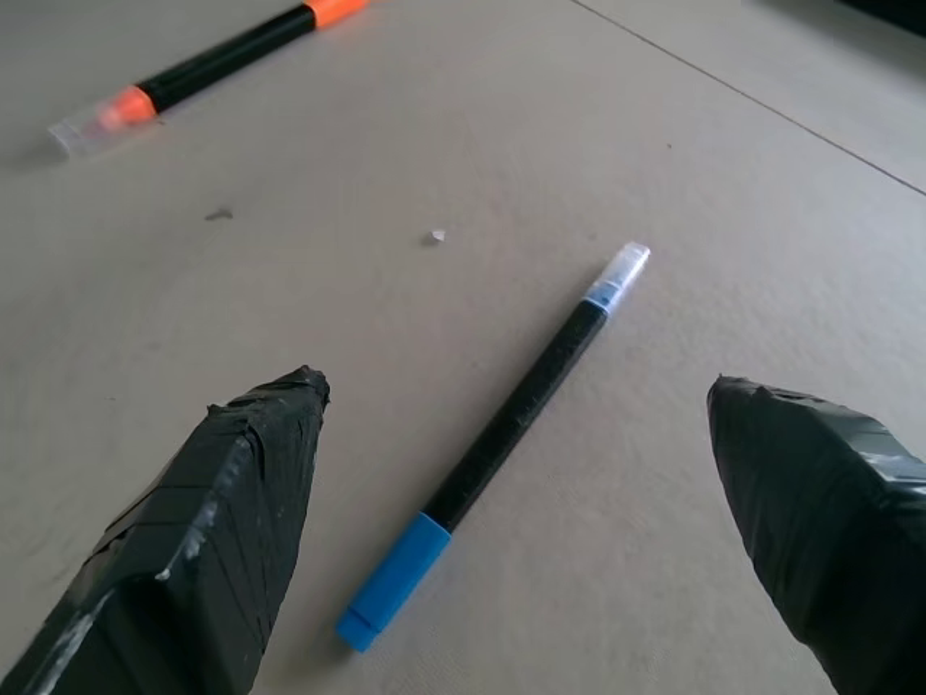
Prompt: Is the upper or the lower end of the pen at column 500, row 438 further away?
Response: the upper end

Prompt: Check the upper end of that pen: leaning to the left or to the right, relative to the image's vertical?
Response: to the right

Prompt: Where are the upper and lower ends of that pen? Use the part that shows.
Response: column 642, row 245 and column 347, row 642

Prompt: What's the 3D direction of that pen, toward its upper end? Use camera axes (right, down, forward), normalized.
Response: [0.58, -0.67, 0.46]

